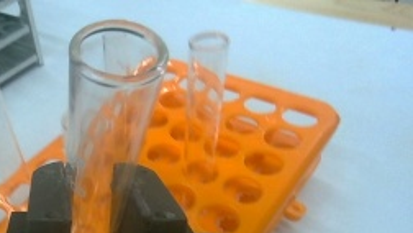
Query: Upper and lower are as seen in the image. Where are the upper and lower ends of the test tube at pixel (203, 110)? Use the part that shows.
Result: (209, 31) and (198, 182)
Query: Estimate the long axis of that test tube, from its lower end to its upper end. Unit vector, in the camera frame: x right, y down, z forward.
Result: (0.03, -0.78, -0.62)
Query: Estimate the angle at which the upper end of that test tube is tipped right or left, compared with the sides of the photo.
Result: right by 4°
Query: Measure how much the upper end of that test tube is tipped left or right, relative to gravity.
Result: left by 5°
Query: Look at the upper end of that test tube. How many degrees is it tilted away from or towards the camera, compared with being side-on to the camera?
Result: towards by 39°
